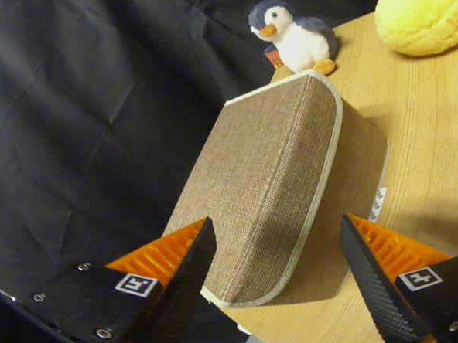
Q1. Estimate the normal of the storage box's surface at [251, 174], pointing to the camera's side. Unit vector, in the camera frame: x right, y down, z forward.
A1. [-0.80, -0.37, -0.48]

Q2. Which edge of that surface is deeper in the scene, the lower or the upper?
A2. The upper edge

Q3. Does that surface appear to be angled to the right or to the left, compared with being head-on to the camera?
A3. To the left

